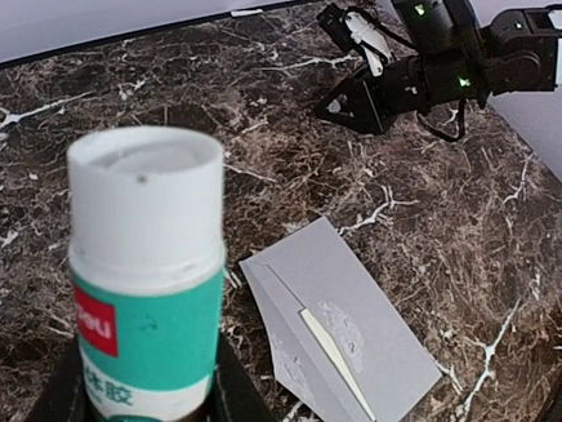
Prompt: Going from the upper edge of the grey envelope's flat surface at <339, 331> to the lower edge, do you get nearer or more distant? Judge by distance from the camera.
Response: Nearer.

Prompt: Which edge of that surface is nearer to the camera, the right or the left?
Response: The left edge.

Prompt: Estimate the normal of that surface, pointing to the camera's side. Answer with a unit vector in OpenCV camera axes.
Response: (0.34, -0.52, -0.78)

